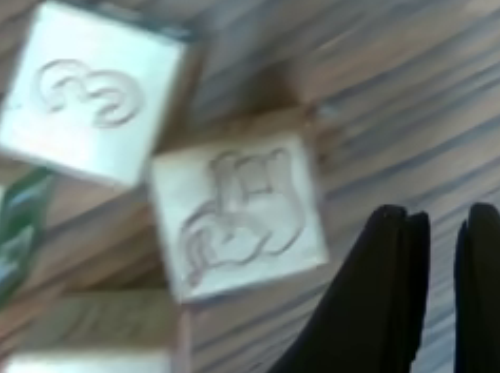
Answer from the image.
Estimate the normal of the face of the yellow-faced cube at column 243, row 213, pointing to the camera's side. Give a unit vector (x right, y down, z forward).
(-0.14, 0.25, -0.96)
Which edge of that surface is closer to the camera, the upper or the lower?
the upper edge
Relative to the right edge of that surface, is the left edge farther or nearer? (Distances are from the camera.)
farther
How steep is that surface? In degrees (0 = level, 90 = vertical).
1°
